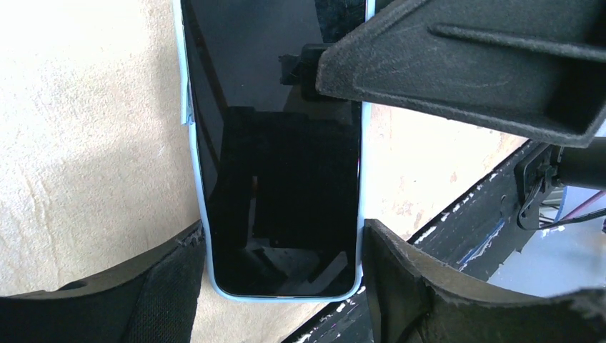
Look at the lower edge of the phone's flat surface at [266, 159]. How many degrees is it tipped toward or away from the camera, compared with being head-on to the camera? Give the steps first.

Normal (right, down, forward): x=0.02, y=0.28, z=-0.96
Result: away from the camera by 14 degrees

